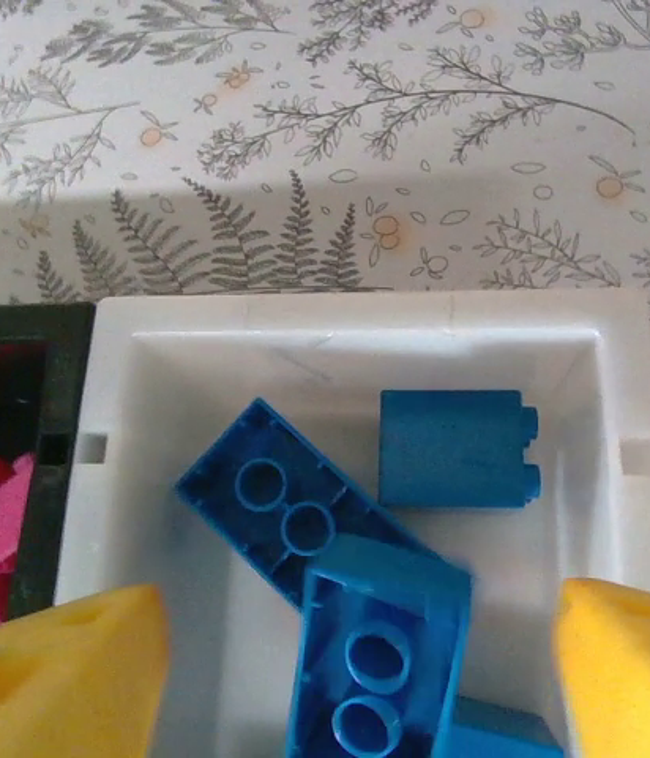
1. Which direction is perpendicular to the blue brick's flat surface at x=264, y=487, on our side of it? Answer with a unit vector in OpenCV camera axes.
x=-0.19, y=-0.19, z=-0.96
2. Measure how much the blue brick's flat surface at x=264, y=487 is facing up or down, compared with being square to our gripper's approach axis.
37° up
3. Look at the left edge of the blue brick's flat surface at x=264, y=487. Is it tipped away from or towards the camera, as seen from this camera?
away from the camera
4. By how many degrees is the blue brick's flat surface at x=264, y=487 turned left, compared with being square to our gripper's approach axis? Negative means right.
10
